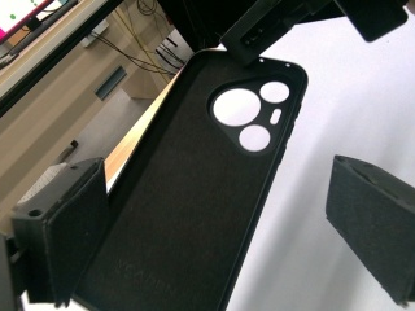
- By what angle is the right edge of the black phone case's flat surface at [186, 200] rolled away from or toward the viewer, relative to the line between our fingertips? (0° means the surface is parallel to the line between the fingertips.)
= 12 degrees toward.
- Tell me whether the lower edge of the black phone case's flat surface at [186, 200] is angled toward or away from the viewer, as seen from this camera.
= Toward.
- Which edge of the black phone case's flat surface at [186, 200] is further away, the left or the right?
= Left.
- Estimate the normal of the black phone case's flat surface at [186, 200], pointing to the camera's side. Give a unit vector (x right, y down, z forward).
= [-0.15, -0.49, -0.86]
